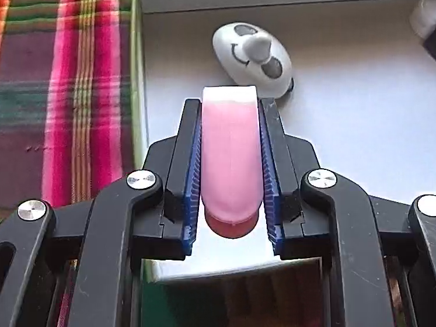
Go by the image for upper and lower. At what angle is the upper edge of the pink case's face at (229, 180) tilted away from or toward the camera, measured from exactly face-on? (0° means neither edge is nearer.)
6° away.
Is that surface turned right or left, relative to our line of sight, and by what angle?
8° left.
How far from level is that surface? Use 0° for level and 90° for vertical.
16°.
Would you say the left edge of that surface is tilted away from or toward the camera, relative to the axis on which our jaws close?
Away.
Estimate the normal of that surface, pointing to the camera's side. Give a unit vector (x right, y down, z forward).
x=-0.16, y=-0.15, z=-0.98
